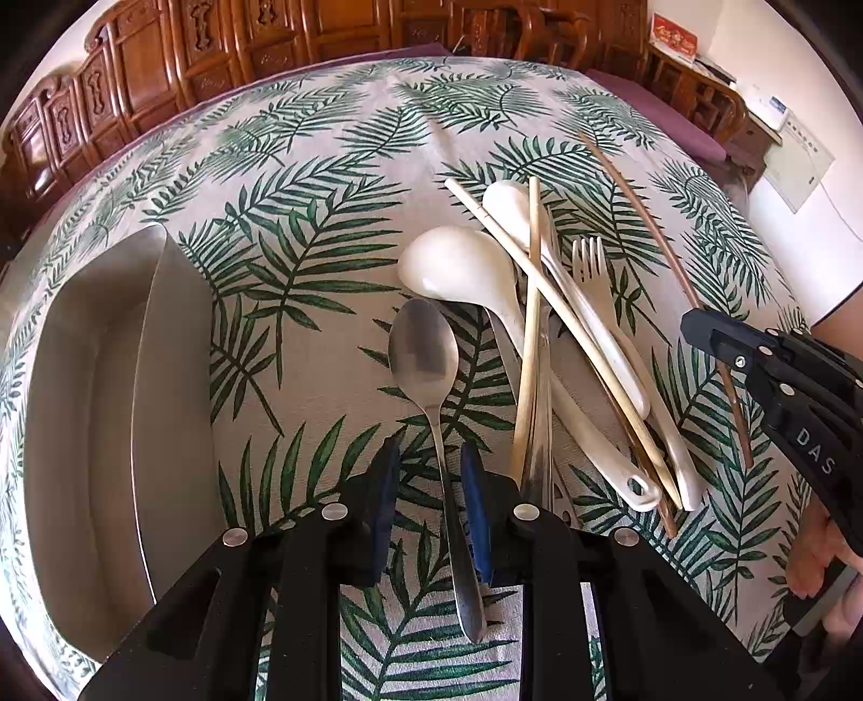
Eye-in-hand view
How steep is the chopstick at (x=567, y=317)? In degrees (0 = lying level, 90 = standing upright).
13 degrees
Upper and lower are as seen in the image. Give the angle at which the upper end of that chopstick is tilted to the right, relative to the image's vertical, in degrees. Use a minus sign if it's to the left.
-36
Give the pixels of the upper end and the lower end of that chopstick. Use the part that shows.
(x=447, y=179) and (x=663, y=471)
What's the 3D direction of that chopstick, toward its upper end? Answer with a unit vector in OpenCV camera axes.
x=-0.60, y=-0.79, z=0.11
